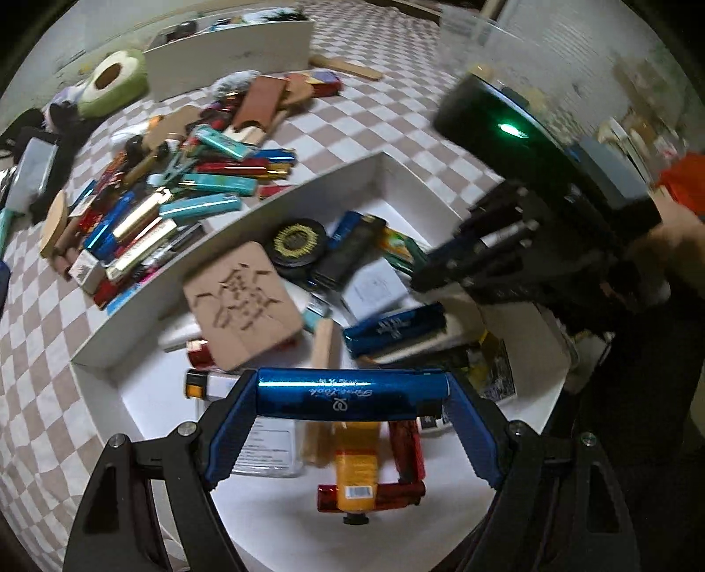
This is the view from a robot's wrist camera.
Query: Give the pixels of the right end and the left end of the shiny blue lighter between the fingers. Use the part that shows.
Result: column 452, row 393 and column 256, row 391
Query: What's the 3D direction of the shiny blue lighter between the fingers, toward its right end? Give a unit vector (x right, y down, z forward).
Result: [1.00, 0.01, -0.01]
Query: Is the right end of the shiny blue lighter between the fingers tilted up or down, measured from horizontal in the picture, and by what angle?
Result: 1° down
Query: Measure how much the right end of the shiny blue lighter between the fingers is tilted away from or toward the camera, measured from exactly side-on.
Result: 0°
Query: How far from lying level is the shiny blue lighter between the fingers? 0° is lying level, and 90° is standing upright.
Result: 11°
